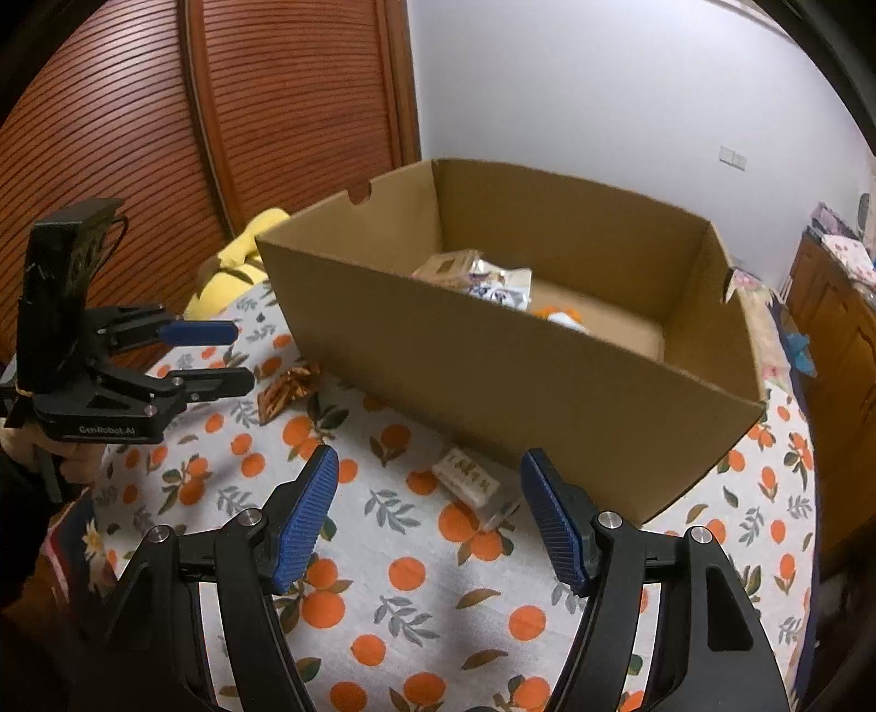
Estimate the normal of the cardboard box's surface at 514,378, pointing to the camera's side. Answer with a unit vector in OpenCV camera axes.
[-0.54, 0.64, -0.55]
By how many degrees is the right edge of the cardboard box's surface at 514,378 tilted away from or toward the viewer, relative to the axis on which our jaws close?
toward by 33 deg
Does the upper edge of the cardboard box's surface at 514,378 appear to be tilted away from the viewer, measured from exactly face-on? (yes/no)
no
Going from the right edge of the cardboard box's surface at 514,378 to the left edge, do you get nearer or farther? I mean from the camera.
farther
